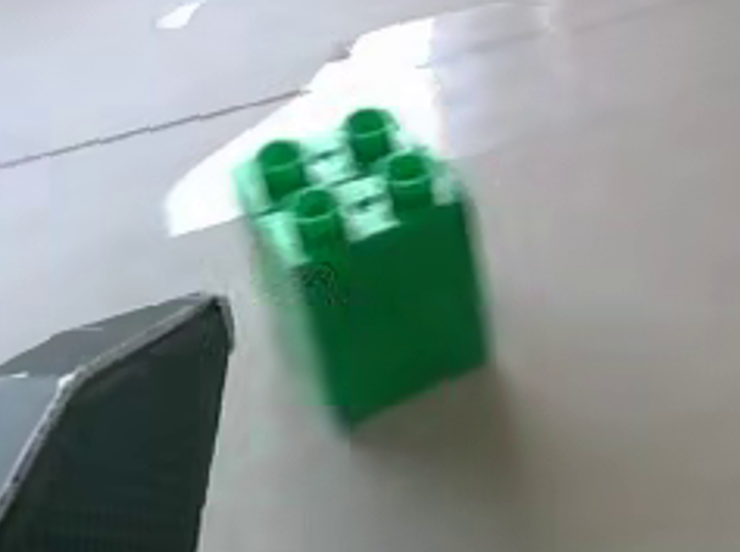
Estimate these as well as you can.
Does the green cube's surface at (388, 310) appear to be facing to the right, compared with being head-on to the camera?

Yes

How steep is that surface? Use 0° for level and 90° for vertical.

90°

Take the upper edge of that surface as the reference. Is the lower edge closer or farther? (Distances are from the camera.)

Farther

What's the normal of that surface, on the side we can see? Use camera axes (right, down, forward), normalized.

x=0.32, y=0.57, z=-0.76

